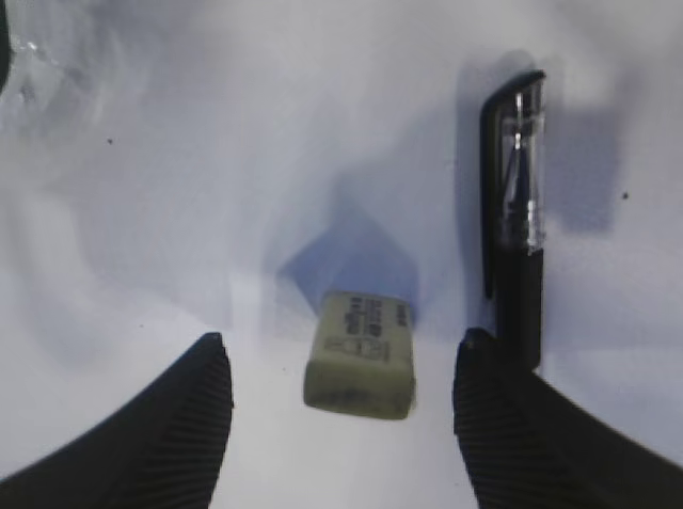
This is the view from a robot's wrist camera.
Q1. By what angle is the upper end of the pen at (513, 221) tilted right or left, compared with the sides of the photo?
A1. 2 degrees left

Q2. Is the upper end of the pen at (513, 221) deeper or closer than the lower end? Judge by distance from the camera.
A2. closer

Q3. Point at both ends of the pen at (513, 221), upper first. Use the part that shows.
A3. (507, 73) and (519, 367)

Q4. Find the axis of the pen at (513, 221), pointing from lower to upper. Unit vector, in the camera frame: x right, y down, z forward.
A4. [-0.14, -0.93, -0.33]

